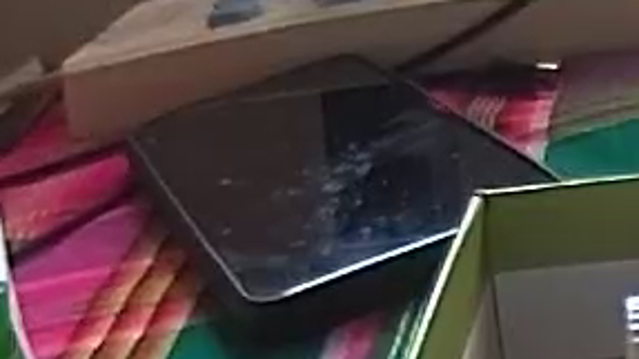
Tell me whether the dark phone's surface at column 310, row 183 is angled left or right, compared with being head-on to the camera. Left
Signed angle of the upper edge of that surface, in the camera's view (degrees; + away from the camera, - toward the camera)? 69
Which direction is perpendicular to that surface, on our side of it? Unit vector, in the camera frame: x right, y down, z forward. x=-0.20, y=-0.92, z=-0.35
